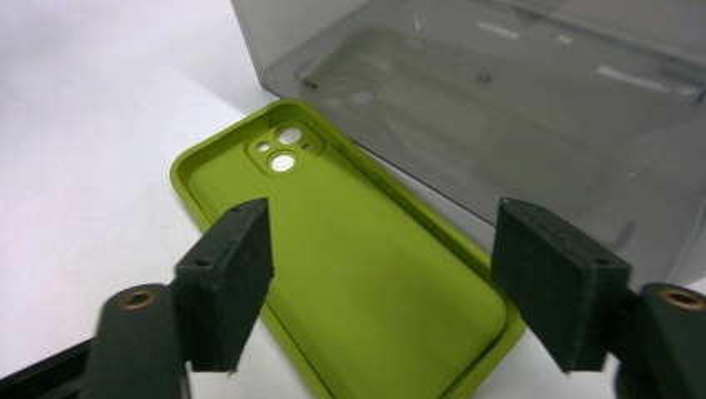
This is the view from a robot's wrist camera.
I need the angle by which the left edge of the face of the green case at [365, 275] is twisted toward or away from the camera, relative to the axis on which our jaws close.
Away from the camera by 4°.

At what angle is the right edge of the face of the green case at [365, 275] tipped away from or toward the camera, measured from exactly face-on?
Toward the camera by 2°.

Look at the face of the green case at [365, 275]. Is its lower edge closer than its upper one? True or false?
True.

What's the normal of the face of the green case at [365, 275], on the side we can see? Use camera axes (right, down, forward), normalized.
(-0.07, -0.55, -0.83)

